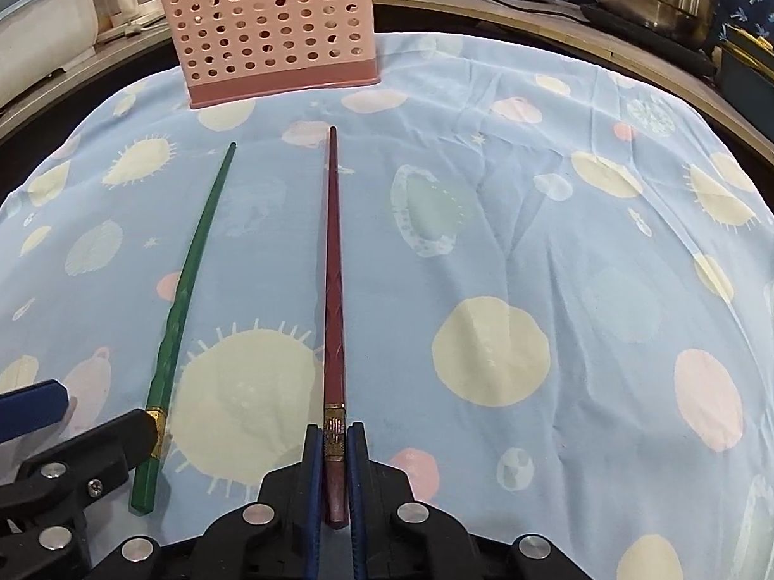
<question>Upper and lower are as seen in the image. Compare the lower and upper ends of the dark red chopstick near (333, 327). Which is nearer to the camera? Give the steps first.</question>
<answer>Ends: lower (335, 528); upper (333, 126)
Axis, upper to lower (right, down, forward): x=0.09, y=0.75, z=-0.66
Result: lower</answer>
